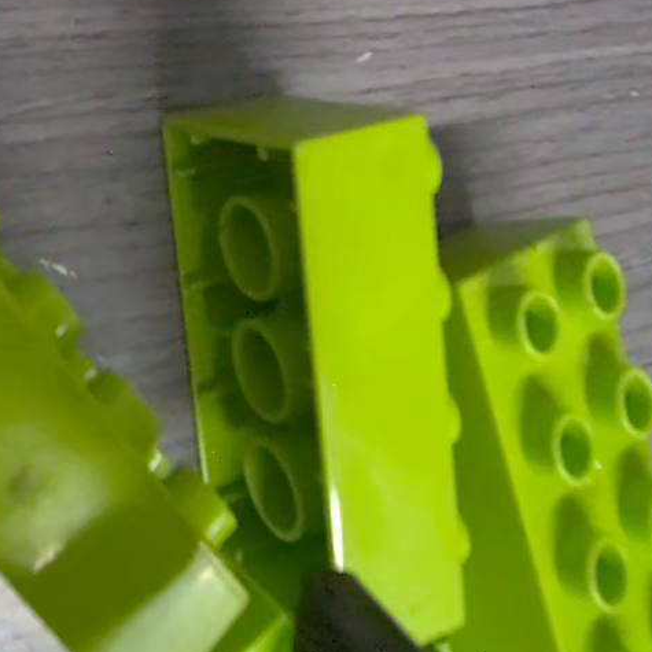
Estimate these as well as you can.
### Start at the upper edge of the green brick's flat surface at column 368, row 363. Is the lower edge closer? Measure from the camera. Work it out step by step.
Normal (right, down, forward): x=0.60, y=0.26, z=-0.75
Result: No.

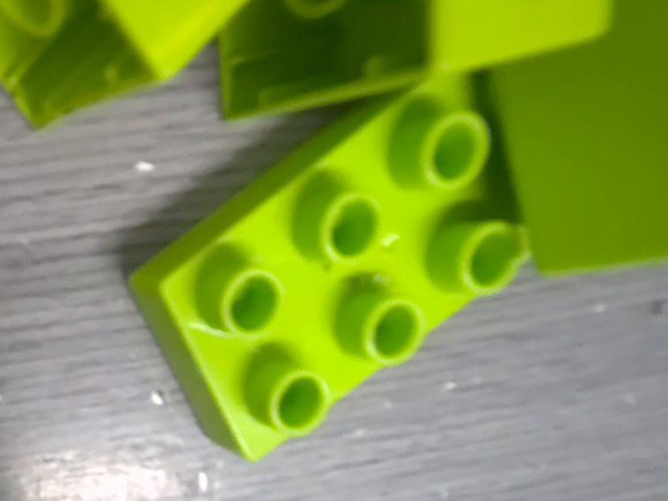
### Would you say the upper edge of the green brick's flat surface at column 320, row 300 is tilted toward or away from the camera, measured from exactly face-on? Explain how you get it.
Normal (right, down, forward): x=0.67, y=0.07, z=-0.74
Result: Toward.

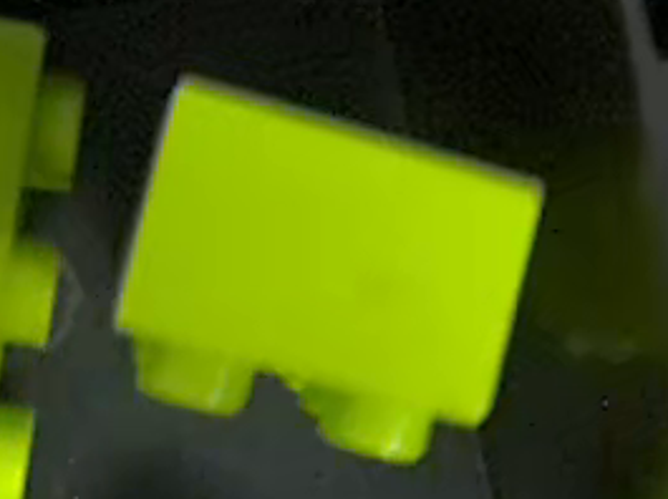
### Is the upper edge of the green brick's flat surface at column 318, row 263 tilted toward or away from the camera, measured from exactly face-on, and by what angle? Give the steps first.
Normal (right, down, forward): x=0.01, y=0.08, z=-1.00
Result: 5° toward.

